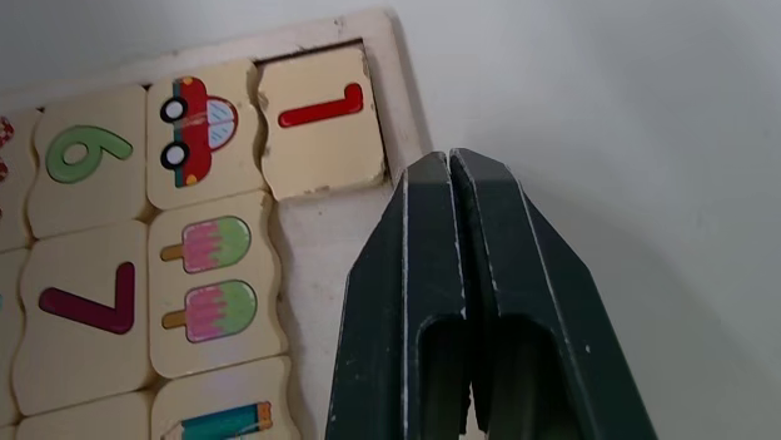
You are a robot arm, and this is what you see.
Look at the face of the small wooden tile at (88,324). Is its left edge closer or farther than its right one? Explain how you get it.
Normal (right, down, forward): [-0.09, -0.23, -0.97]
Result: Farther.
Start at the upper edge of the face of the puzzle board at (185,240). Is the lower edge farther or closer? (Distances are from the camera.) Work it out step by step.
Normal (right, down, forward): [-0.08, -0.23, -0.97]
Result: Closer.
